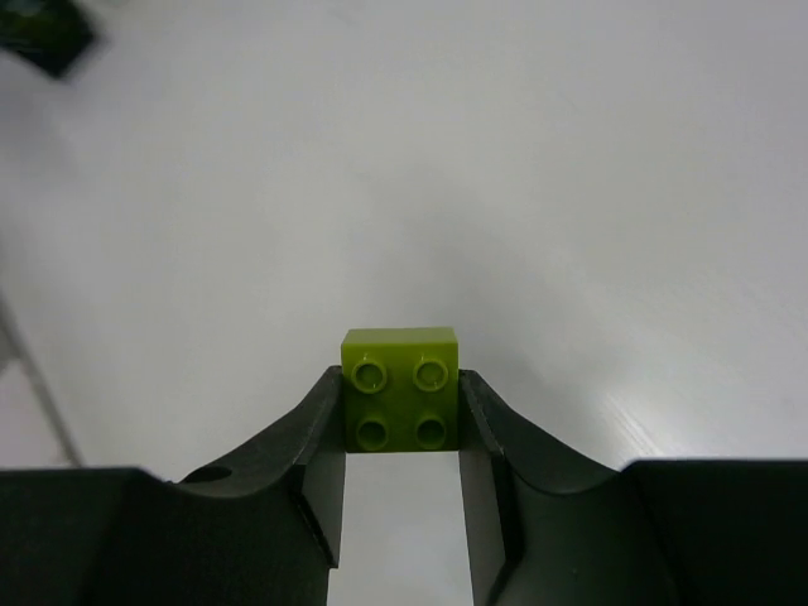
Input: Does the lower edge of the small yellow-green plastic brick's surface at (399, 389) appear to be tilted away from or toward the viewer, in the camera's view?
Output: away
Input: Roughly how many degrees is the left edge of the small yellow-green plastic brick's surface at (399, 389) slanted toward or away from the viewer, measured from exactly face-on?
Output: away by 1 degree
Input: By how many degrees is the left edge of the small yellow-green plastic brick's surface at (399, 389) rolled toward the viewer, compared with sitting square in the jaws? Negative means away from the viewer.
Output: 0
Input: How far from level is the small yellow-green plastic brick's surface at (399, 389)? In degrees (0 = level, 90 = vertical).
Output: 23 degrees
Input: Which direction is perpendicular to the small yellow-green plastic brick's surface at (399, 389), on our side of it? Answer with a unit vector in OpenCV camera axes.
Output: [-0.01, 0.11, -0.99]
